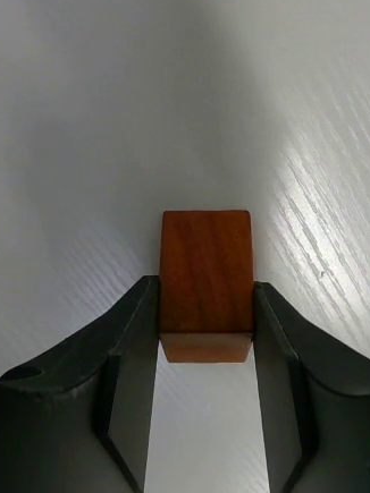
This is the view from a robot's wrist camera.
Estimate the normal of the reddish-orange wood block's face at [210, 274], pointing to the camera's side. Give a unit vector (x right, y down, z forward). x=-0.02, y=-0.31, z=-0.95
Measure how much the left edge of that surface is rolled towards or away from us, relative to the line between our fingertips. Towards us by 1 deg.
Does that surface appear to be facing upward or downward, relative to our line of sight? Upward.
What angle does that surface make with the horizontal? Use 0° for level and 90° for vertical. 36 deg.
